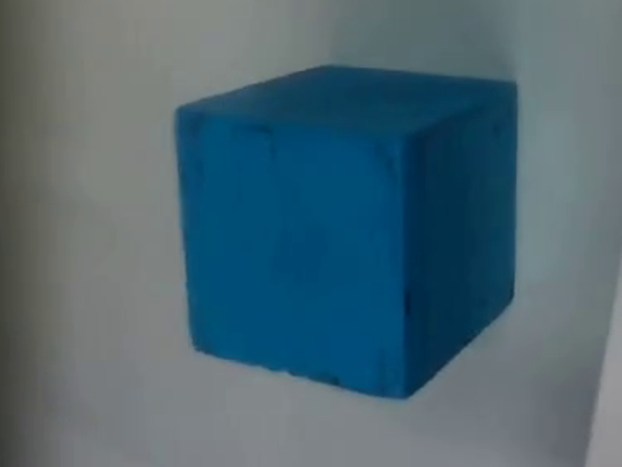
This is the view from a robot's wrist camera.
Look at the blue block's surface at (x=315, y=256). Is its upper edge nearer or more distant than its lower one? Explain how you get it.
Normal (right, down, forward): x=-0.58, y=0.29, z=-0.77
Result: nearer
